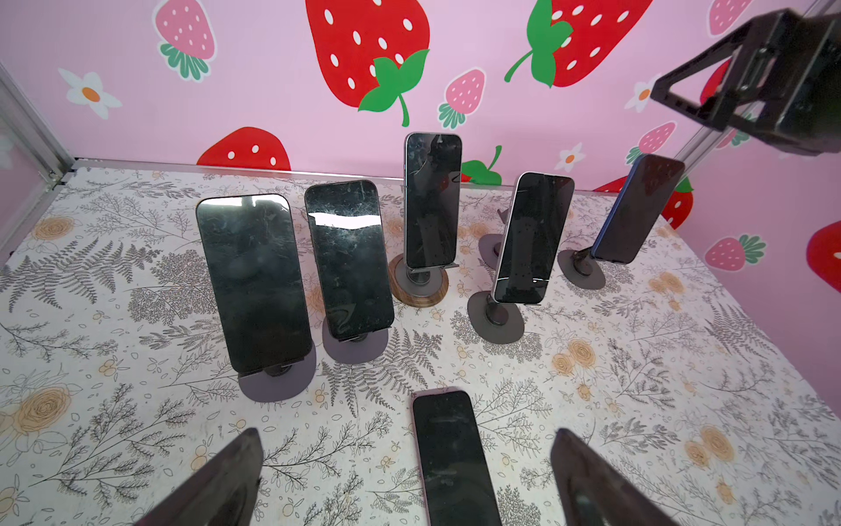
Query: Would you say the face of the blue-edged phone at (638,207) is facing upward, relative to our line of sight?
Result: no
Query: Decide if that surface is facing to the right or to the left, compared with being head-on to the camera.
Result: to the right
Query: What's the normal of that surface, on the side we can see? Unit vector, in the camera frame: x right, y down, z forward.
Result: [0.08, 0.45, -0.89]
